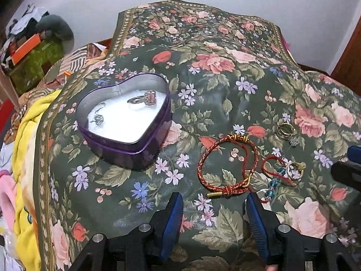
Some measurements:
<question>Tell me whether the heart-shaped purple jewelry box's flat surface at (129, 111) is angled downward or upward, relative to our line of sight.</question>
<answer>Up</answer>
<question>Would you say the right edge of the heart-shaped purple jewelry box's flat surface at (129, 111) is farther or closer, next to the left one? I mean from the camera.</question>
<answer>Closer</answer>
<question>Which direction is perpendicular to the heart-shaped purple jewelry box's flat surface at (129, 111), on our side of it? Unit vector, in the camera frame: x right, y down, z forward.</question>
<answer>x=-0.13, y=-0.62, z=-0.77</answer>
